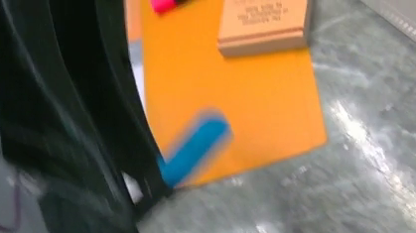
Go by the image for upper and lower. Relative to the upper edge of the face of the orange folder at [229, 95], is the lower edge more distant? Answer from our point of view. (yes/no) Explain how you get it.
Normal (right, down, forward): x=-0.49, y=-0.43, z=-0.76
Result: No

